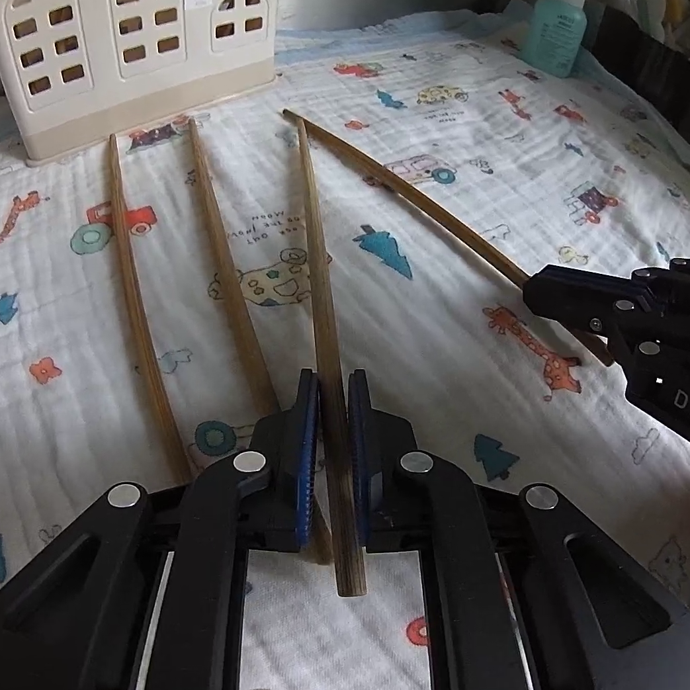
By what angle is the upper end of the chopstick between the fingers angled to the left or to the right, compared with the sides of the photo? Left by 6°
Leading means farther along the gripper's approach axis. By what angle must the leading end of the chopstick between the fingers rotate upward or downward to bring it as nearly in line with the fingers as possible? Turn it down by 35°
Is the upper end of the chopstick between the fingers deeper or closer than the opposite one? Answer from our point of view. Deeper
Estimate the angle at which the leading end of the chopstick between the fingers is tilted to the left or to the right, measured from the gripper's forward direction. Left by 7°
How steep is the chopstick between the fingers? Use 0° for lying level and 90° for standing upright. 1°
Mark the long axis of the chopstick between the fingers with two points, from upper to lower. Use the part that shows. column 304, row 119 and column 353, row 596
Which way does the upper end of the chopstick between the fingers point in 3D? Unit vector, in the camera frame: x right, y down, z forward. (-0.11, -0.86, 0.49)
